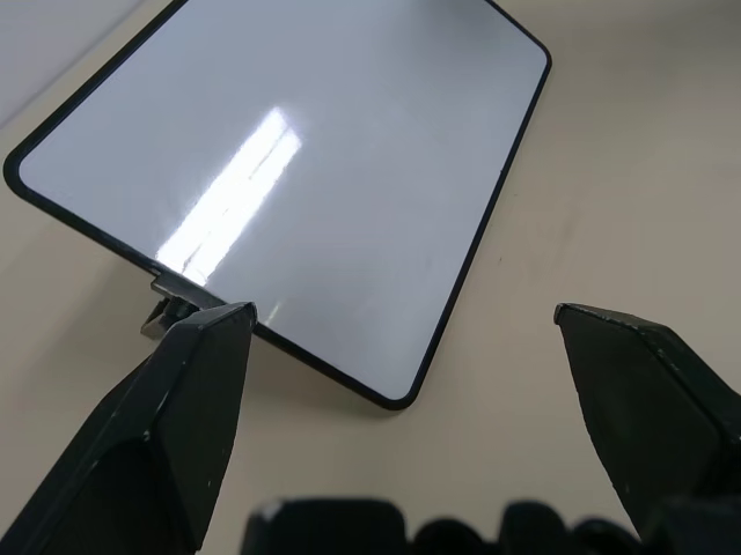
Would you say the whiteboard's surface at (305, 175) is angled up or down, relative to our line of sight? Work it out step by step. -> Normal (right, down, forward): x=0.40, y=-0.24, z=-0.89
Result: up
